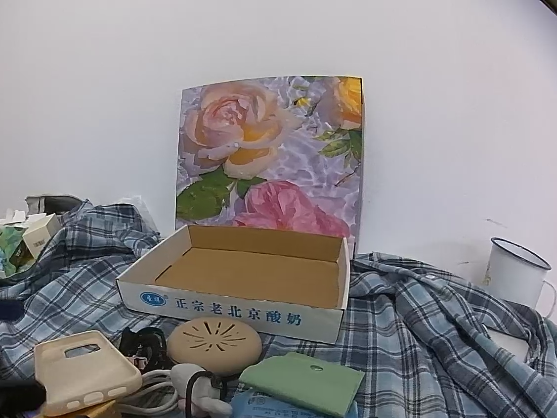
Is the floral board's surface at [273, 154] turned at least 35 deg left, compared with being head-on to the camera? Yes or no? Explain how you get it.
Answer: Normal (right, down, forward): (-0.28, -0.06, -0.96)
Result: no
